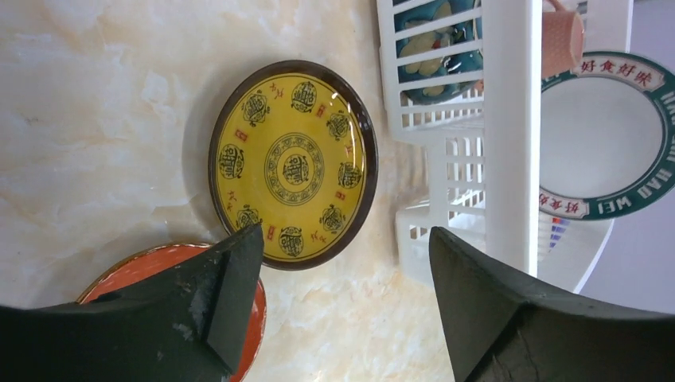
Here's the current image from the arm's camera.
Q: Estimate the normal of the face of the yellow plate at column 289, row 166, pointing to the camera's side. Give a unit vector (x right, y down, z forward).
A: [0.67, 0.09, -0.74]
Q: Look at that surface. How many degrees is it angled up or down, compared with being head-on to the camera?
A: 2 degrees down
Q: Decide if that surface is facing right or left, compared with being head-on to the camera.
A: right
